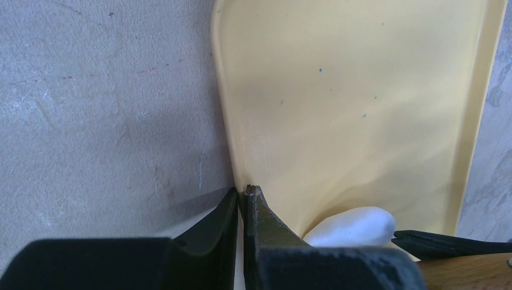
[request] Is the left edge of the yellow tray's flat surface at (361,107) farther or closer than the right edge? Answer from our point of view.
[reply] Closer.
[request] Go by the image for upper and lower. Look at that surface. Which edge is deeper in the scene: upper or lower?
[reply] The lower edge.
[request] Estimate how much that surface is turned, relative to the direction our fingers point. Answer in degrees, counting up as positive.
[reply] 29
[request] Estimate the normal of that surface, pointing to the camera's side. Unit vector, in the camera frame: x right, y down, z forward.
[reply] [0.42, 0.30, -0.86]
